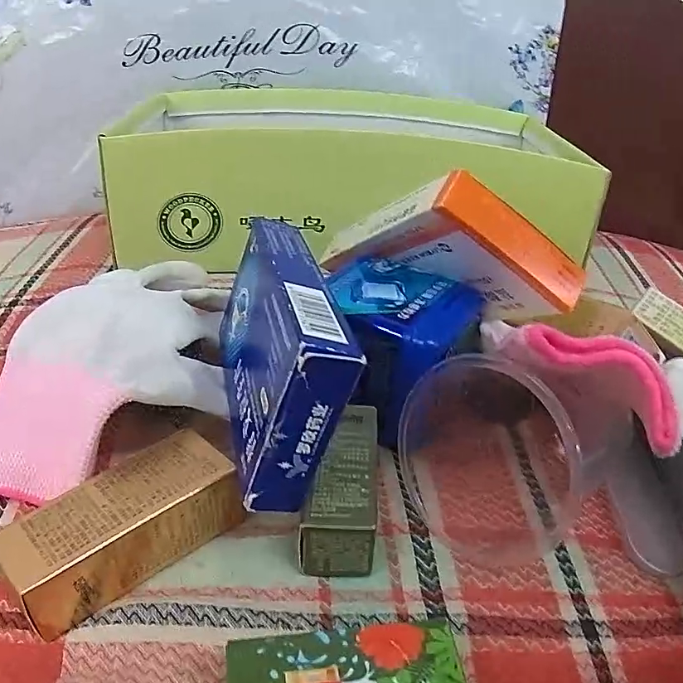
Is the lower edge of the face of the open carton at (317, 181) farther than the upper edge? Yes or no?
Yes.

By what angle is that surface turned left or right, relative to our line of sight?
0°.

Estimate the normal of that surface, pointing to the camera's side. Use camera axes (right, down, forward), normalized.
[0.04, 0.55, -0.83]

